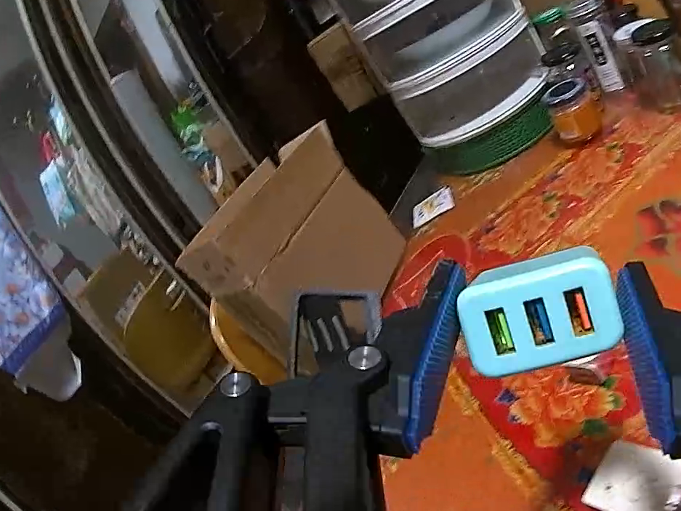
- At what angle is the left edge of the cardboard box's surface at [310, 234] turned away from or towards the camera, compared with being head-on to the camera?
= 38° towards
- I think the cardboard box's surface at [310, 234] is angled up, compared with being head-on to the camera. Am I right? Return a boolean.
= true
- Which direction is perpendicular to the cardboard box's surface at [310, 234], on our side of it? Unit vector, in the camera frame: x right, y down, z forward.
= x=0.66, y=-0.18, z=-0.73
